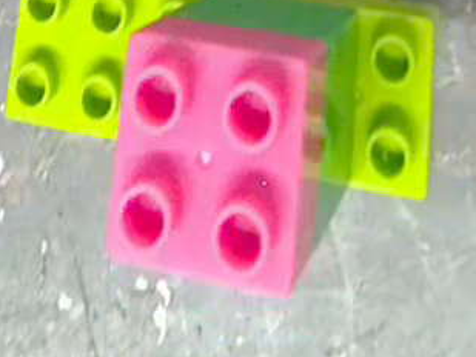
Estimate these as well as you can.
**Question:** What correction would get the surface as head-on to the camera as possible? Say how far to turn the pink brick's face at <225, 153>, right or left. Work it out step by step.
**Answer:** Normal (right, down, forward): (-0.21, 0.25, -0.95)
Result: turn it right by 13°

